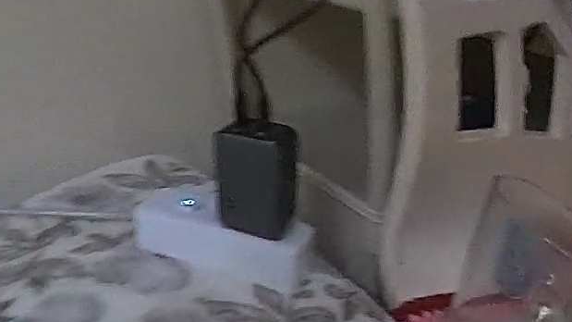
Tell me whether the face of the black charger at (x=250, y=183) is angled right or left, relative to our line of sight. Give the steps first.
Normal (right, down, forward): [-0.18, 0.36, -0.92]
Result: left

